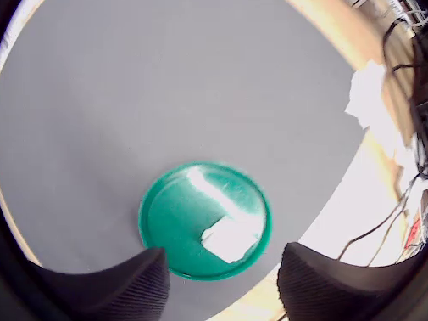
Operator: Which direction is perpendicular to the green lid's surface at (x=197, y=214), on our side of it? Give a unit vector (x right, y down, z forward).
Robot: x=0.12, y=-0.02, z=-0.99
